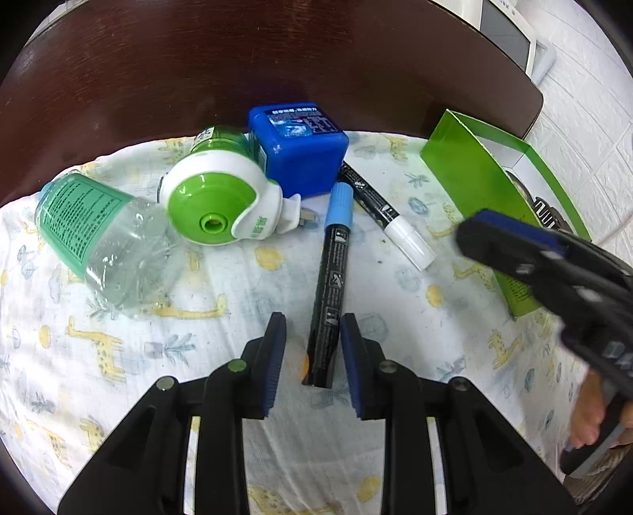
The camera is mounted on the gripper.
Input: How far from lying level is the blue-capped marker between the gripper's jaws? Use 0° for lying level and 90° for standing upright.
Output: 4°
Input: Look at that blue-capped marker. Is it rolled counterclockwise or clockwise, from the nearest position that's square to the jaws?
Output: Clockwise
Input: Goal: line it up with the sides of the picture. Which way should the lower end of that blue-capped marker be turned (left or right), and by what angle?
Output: Turn it right by 7°
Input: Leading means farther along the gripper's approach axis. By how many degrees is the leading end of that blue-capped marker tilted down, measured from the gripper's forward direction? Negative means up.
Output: -49
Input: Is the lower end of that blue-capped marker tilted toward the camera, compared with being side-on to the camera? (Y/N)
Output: Y
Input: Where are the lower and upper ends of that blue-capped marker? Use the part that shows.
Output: (317, 387) and (342, 182)
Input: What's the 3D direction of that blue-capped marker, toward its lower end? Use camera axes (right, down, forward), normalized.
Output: x=-0.14, y=0.89, z=-0.44
